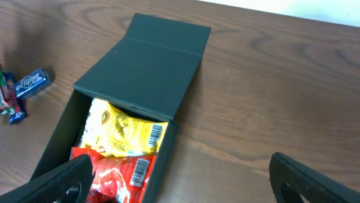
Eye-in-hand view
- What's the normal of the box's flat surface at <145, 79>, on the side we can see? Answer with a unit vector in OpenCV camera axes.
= [0.04, -0.65, -0.76]
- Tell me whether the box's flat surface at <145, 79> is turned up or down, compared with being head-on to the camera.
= up
